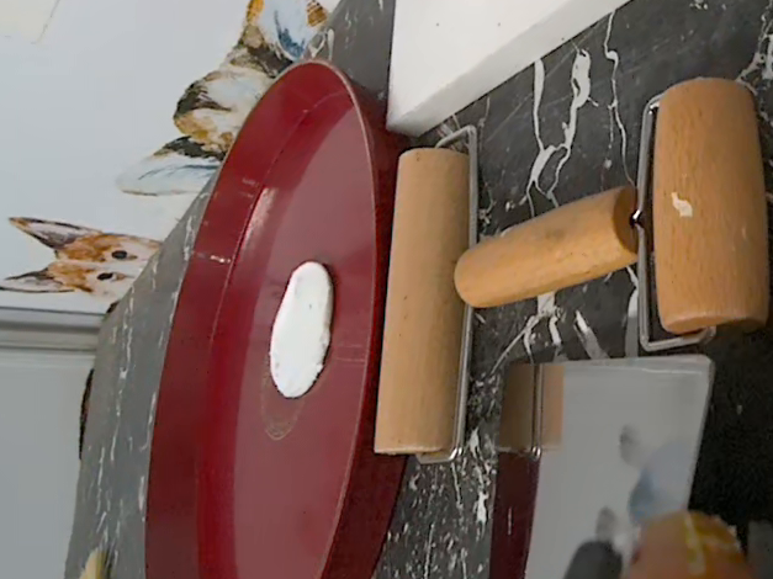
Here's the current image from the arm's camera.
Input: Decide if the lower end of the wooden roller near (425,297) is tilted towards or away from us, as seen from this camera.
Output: Towards
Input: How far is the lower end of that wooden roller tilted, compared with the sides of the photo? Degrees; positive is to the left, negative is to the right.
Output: 3
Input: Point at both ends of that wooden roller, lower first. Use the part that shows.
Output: (416,456) and (432,147)
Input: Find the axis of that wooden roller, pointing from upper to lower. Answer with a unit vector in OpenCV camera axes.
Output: [-0.04, 0.98, -0.19]
